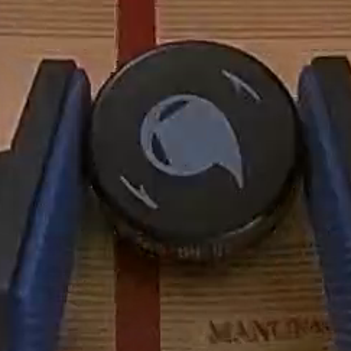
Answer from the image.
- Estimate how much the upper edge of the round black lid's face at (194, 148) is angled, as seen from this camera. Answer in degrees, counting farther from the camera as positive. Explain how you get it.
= Normal (right, down, forward): [0.03, -0.19, -0.98]
Result: 13
